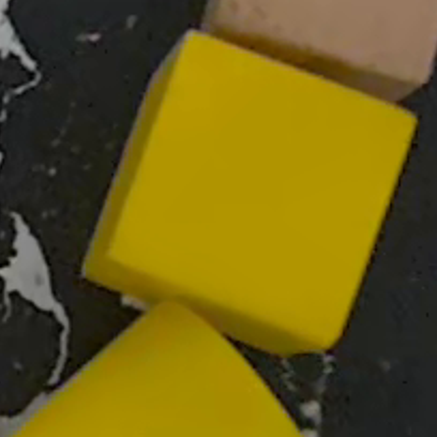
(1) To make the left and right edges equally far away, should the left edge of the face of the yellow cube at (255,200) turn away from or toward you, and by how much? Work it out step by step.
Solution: Normal (right, down, forward): x=0.18, y=-0.11, z=-0.98
Result: Turn it 12 degrees away from me.
